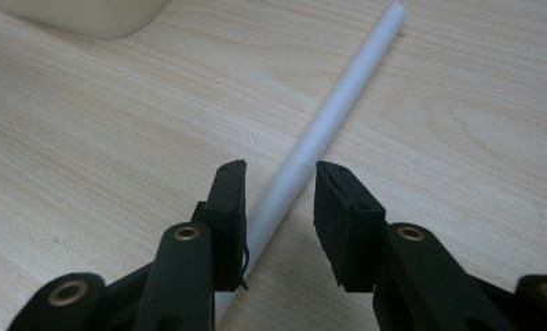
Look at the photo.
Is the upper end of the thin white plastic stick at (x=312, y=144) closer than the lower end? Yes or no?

no

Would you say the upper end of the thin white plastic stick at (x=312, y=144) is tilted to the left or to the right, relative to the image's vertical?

right

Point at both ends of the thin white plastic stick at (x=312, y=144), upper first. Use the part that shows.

(x=403, y=4) and (x=234, y=264)

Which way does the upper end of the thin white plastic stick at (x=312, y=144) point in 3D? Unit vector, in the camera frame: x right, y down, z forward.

x=0.52, y=-0.75, z=0.41

